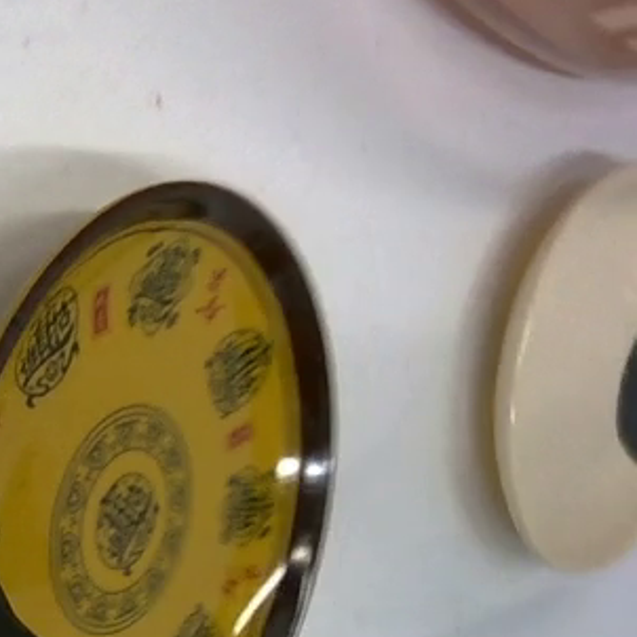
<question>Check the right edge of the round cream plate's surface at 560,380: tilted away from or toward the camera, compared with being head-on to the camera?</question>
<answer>away from the camera</answer>
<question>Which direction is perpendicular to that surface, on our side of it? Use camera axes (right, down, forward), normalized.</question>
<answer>(0.82, 0.02, -0.57)</answer>
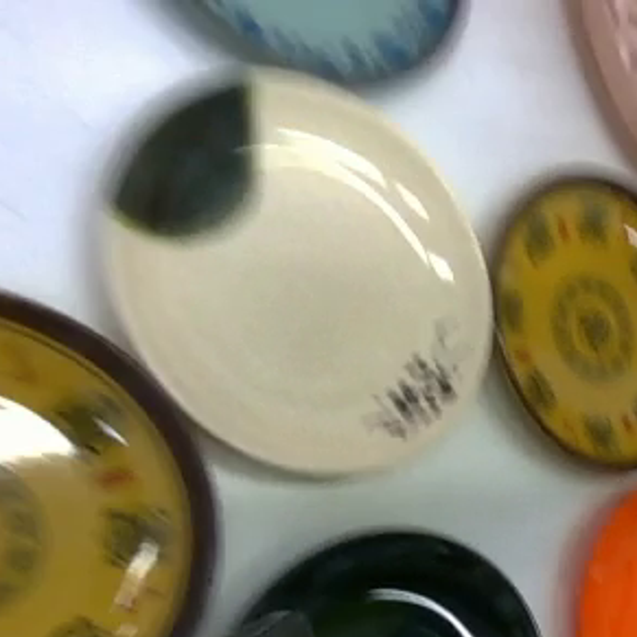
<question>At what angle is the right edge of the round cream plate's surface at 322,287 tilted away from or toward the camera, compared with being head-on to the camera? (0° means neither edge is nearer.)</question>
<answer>away from the camera by 26°</answer>
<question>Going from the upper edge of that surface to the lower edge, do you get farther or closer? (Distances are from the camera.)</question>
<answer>closer</answer>
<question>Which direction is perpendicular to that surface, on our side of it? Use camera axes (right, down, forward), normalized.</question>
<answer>(0.41, -0.26, -0.88)</answer>
